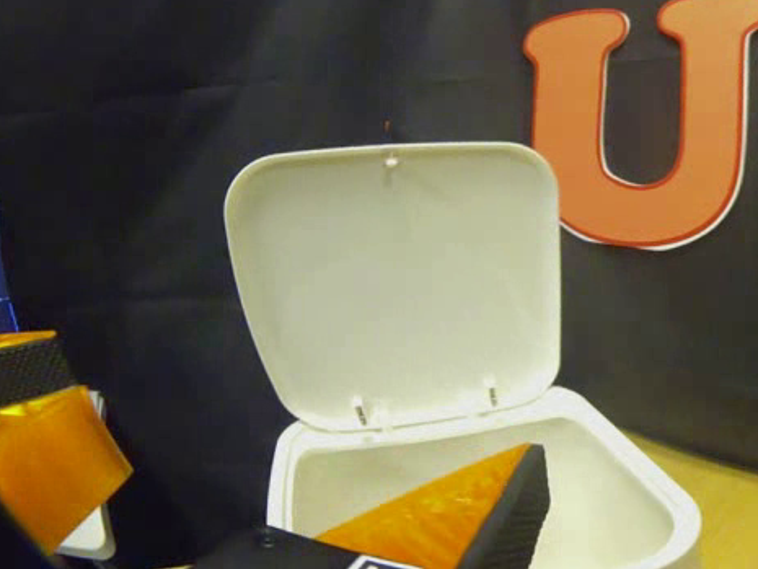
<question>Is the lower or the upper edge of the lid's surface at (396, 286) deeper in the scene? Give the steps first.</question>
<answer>Normal (right, down, forward): [0.01, 0.28, -0.96]
Result: Lower.</answer>
